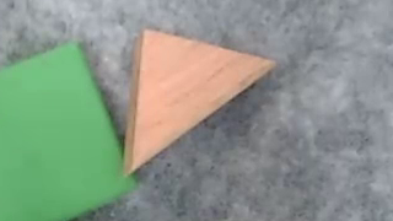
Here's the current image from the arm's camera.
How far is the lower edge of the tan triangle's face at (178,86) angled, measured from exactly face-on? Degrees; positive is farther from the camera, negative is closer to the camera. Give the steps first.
Normal (right, down, forward): (0.38, -0.11, -0.92)
Result: -9
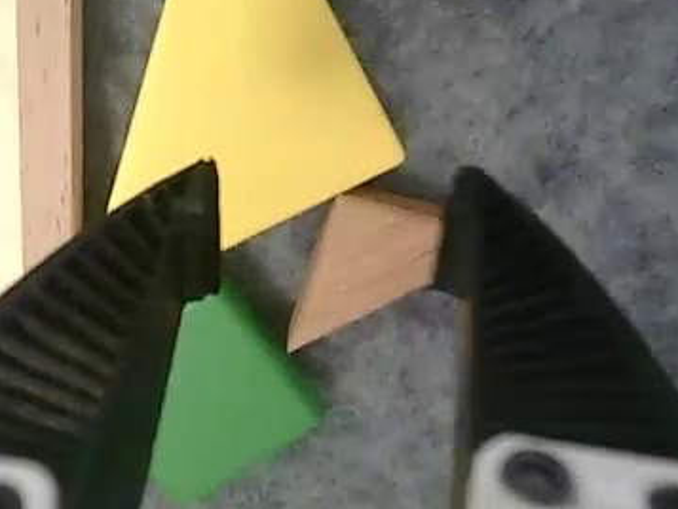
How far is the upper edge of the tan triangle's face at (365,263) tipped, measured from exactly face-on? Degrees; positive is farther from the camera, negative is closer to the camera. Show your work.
Normal (right, down, forward): (0.03, 0.45, -0.89)
Result: -27
